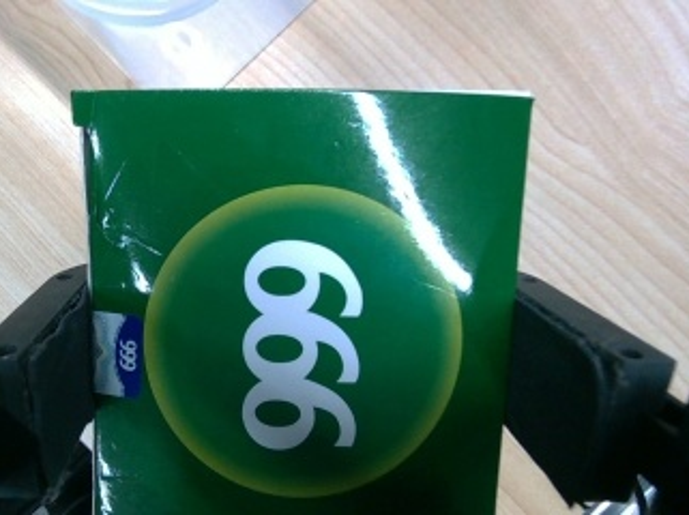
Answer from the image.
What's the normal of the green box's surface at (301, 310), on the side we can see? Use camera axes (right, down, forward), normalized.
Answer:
x=0.17, y=0.13, z=-0.98
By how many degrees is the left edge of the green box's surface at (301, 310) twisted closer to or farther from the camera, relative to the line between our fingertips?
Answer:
3 degrees farther
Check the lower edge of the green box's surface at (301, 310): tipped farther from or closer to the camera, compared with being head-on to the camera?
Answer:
Farther
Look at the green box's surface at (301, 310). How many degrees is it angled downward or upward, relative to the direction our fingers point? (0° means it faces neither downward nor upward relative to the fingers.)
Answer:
10 degrees up
